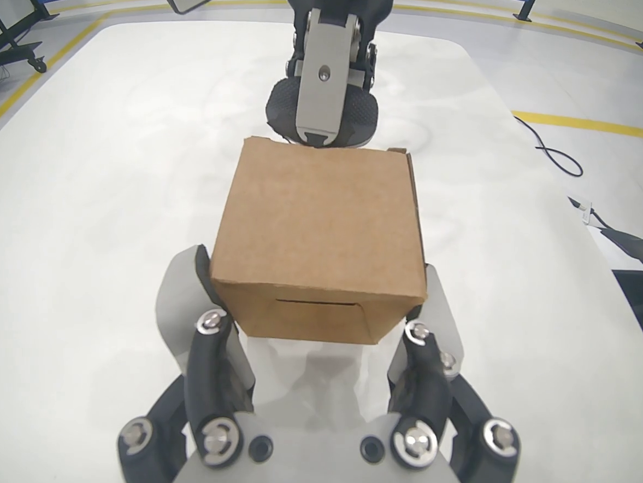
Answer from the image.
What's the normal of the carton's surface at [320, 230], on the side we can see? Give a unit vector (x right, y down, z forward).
[0.04, -0.60, -0.80]

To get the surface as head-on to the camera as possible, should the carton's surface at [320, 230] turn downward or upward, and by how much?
Turn it downward by 40 degrees

